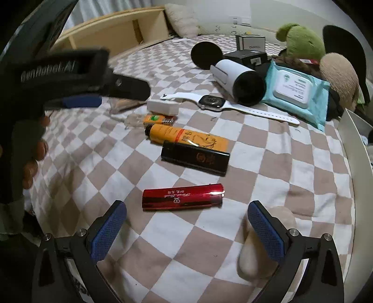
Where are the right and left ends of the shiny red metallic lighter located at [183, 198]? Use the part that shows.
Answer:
[224, 194] and [141, 200]
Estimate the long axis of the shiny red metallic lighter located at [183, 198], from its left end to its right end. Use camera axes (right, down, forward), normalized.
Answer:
x=0.99, y=-0.09, z=-0.06
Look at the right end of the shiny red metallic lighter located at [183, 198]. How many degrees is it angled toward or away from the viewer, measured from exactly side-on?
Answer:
toward by 7 degrees
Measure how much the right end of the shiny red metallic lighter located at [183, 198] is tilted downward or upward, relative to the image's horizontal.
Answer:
up by 4 degrees
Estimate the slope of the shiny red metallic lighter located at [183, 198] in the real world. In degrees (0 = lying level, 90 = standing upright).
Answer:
2 degrees
